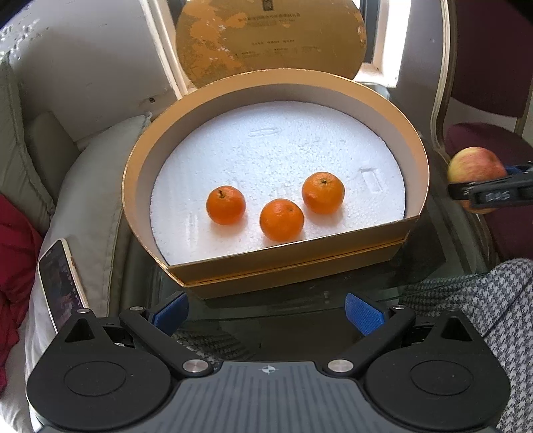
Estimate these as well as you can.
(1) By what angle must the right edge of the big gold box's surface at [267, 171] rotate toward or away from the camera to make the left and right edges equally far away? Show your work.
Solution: Normal (right, down, forward): [-0.11, -0.52, -0.85]
Result: turn it away from the camera by 8 degrees
